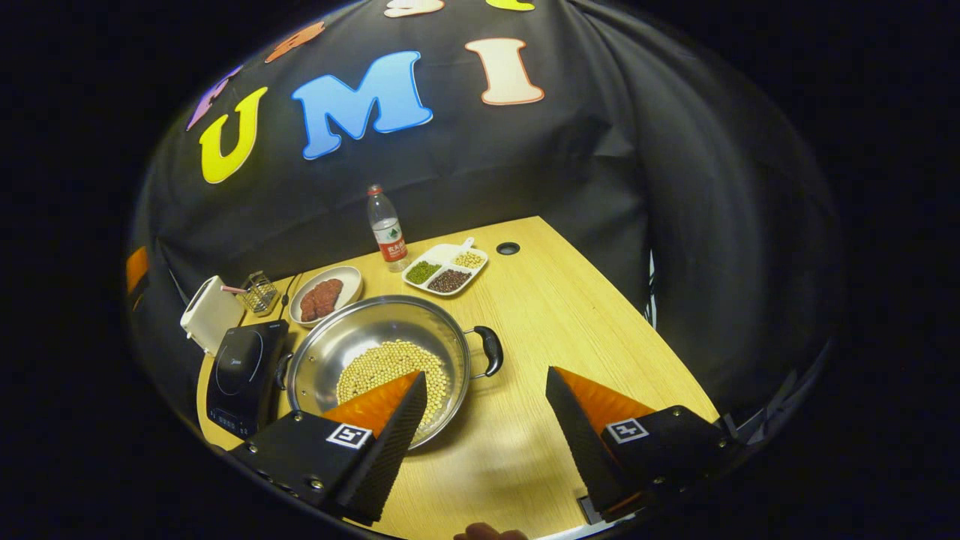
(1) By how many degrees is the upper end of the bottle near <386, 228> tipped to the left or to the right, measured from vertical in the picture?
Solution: To the left by 18°.
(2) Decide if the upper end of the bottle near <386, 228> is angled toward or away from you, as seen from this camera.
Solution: Toward me.
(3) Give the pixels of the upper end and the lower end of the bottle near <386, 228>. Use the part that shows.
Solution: <373, 184> and <401, 270>
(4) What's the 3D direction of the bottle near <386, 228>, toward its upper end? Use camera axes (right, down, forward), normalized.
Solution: [-0.17, -0.88, -0.45]
